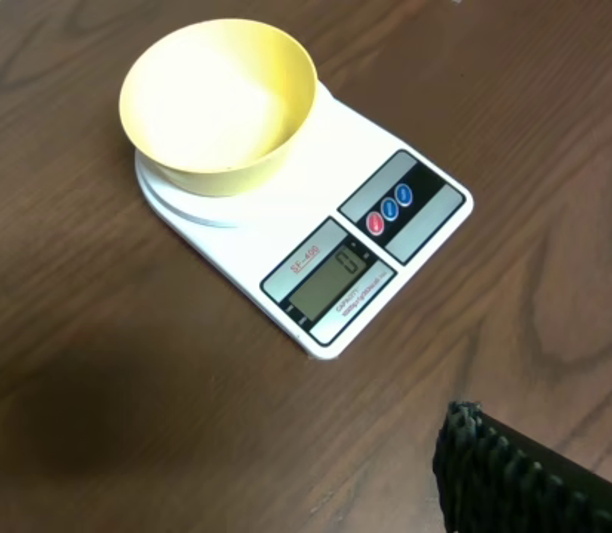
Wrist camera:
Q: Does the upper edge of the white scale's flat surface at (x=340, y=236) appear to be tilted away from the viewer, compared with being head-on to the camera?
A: yes
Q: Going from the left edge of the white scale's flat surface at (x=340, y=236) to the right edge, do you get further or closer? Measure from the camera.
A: further
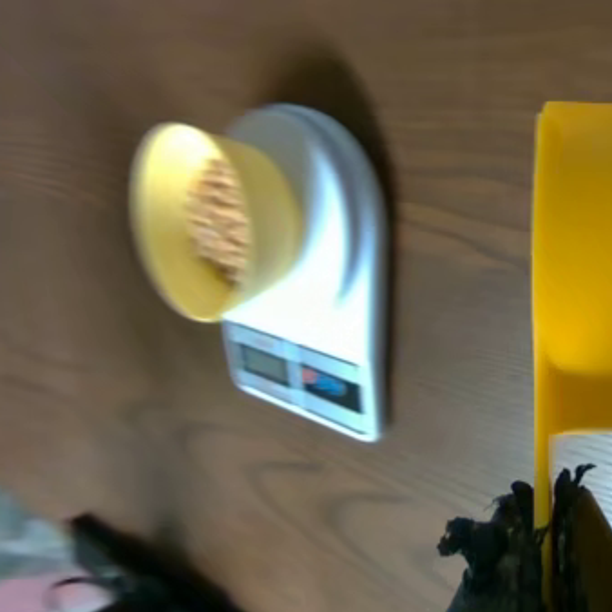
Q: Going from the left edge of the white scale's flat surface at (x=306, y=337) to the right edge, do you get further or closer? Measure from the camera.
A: closer
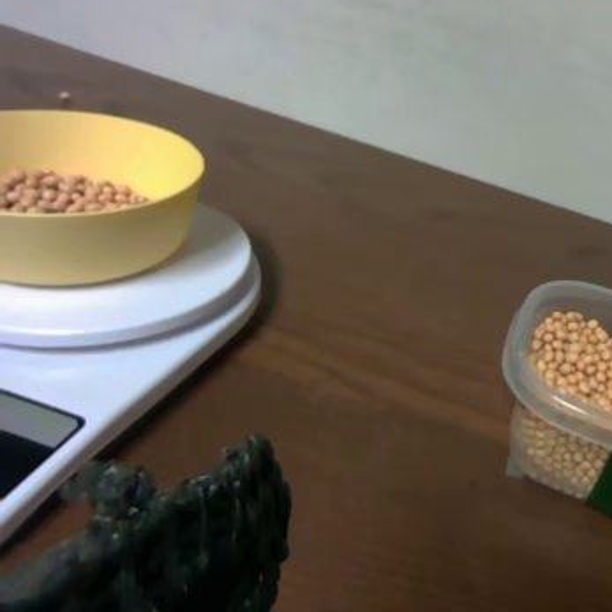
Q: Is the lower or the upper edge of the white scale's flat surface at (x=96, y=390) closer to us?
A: the lower edge
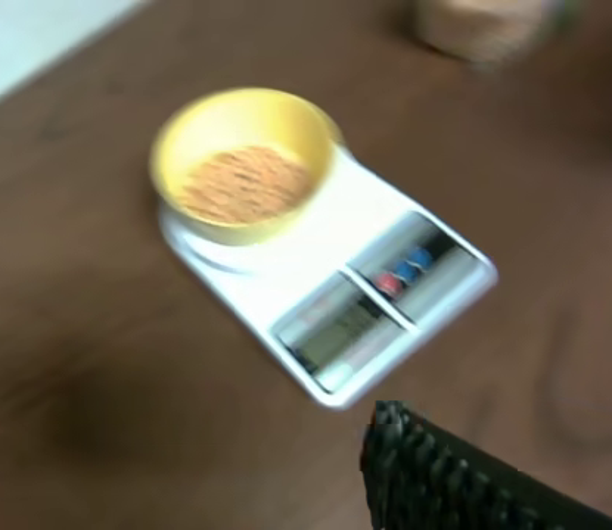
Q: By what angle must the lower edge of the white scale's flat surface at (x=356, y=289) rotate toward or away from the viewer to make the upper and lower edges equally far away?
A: turn it away from the viewer by 24 deg
